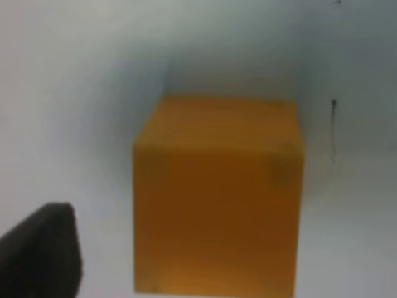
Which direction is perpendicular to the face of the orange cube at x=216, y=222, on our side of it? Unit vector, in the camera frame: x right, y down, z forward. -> (-0.10, 0.28, -0.96)
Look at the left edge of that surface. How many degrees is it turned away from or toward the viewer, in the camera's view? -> Away by 4°
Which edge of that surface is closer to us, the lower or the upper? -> Upper
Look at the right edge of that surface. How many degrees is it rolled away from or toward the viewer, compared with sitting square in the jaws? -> Toward by 4°
